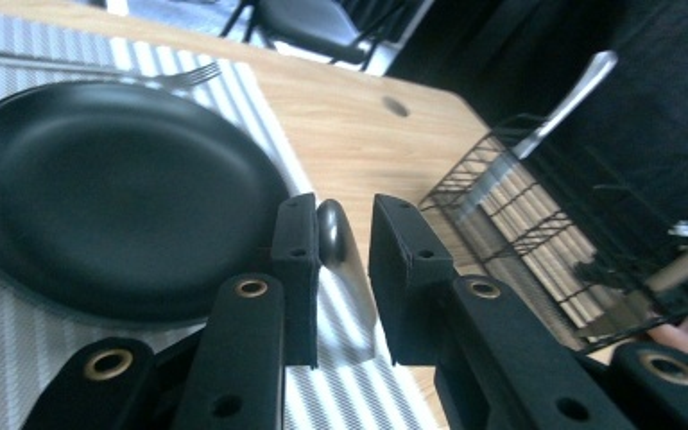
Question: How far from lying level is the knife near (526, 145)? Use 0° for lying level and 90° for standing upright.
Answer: 55 deg

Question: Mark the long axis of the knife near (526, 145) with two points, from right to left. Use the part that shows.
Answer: (618, 56) and (453, 215)

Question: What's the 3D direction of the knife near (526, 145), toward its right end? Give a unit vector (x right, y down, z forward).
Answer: x=0.70, y=-0.71, z=-0.05

